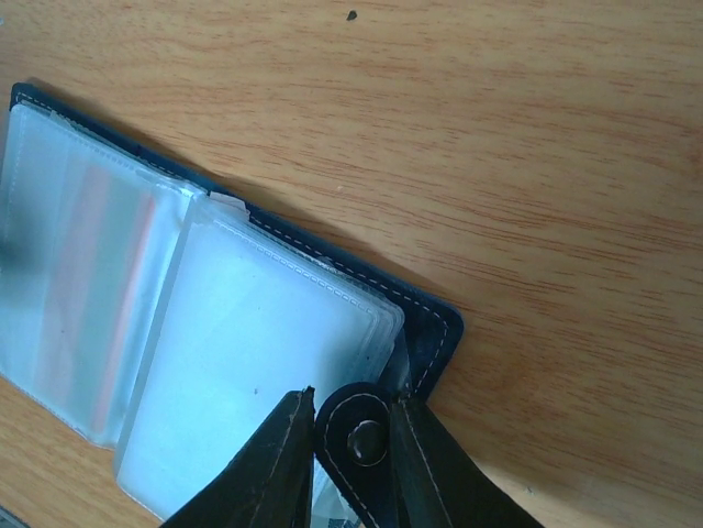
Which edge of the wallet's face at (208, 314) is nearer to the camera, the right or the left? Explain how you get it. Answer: Normal (right, down, forward): (-0.39, 0.13, -0.91)
Result: right
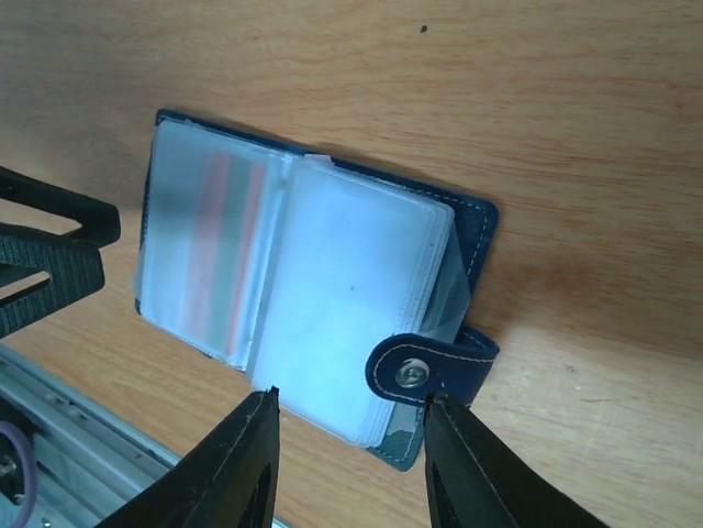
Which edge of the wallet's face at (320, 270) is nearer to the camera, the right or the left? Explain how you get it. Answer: Normal (right, down, forward): (-0.49, 0.14, -0.86)
Result: right
